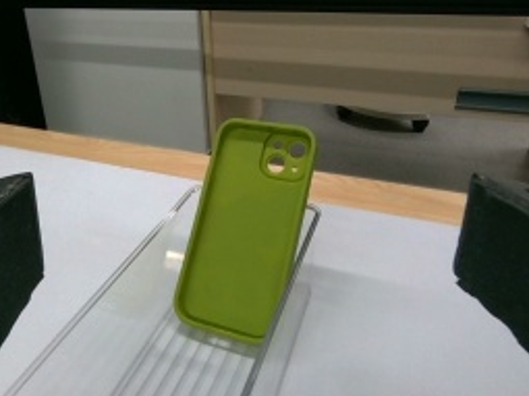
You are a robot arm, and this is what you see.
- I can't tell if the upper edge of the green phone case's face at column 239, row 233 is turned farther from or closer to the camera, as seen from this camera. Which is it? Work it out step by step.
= Normal (right, down, forward): x=-0.19, y=-0.23, z=-0.96
Result: farther
